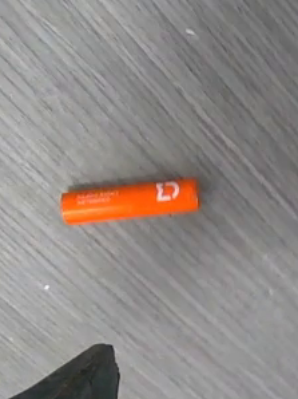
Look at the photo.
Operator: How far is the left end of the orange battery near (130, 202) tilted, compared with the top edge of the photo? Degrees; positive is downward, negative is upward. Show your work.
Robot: Ends: left (61, 211); right (198, 193)
Result: 7
